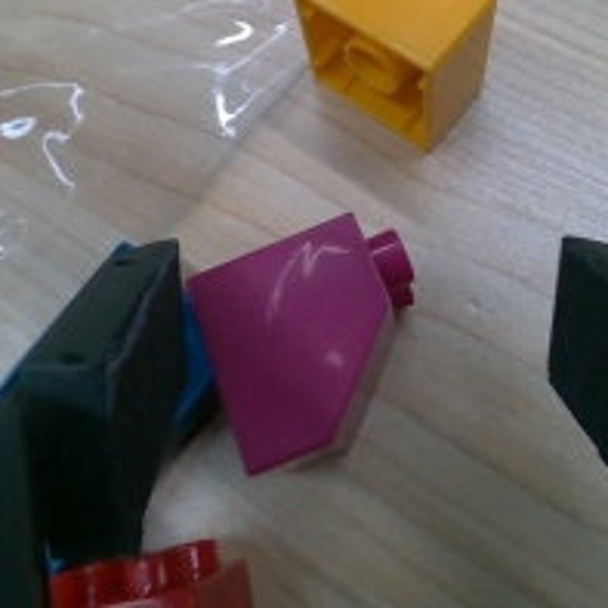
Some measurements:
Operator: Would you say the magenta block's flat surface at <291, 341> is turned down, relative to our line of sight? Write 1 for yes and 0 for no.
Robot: 0
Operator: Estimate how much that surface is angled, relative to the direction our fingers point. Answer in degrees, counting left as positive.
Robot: 9
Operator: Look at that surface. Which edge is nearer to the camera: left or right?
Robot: Right
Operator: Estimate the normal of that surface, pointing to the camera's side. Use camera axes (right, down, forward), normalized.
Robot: (-0.13, -0.23, -0.96)
